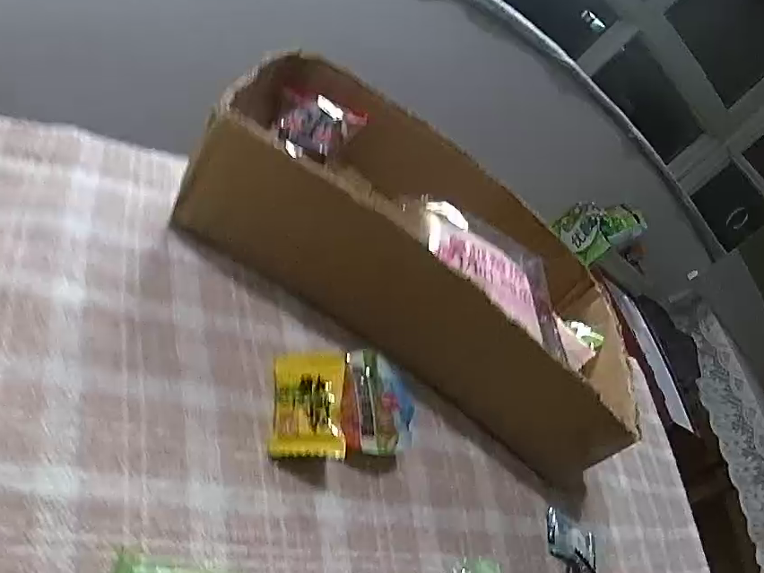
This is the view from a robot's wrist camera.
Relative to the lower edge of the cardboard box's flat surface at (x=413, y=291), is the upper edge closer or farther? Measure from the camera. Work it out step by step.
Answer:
Normal (right, down, forward): x=-0.18, y=0.59, z=-0.79
Result: closer
